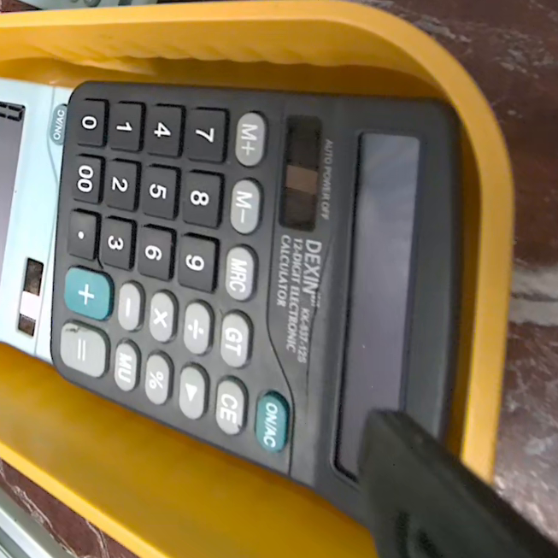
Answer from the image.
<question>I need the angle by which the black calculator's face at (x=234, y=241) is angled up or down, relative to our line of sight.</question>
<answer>Down by 8°.</answer>
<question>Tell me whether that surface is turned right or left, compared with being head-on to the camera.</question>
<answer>Left.</answer>
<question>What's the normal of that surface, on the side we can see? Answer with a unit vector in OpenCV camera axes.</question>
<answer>[-0.29, 0.18, -0.94]</answer>
